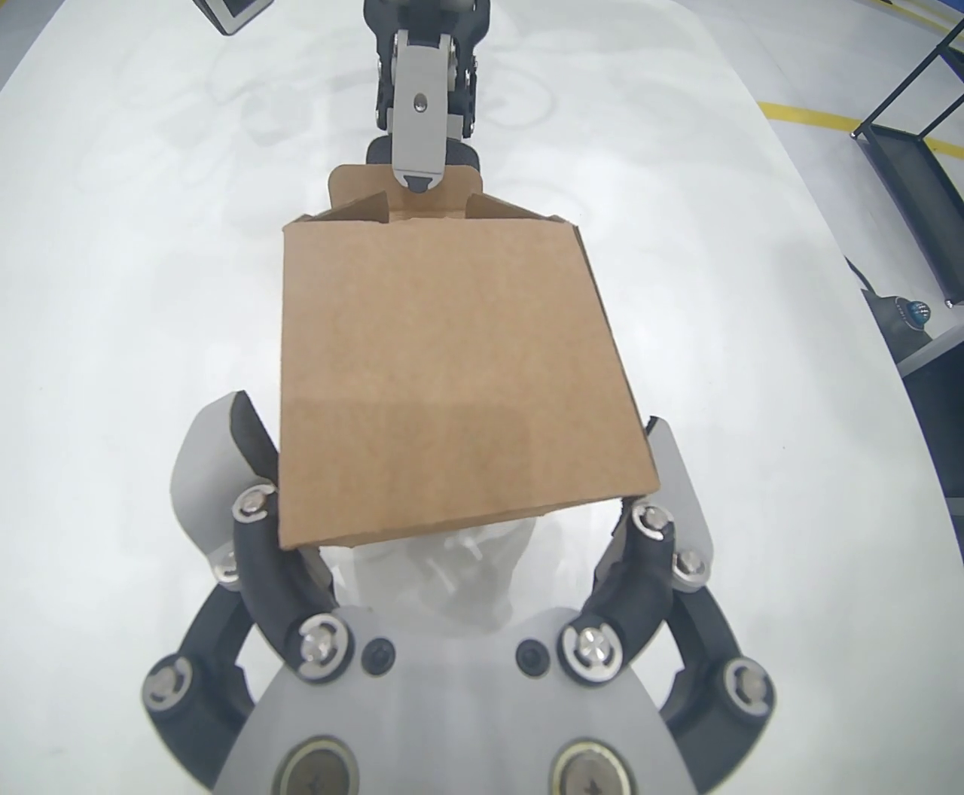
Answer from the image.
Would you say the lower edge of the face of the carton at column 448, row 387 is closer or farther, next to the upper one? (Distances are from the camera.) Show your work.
Normal (right, down, forward): (0.15, -0.33, -0.93)
Result: closer
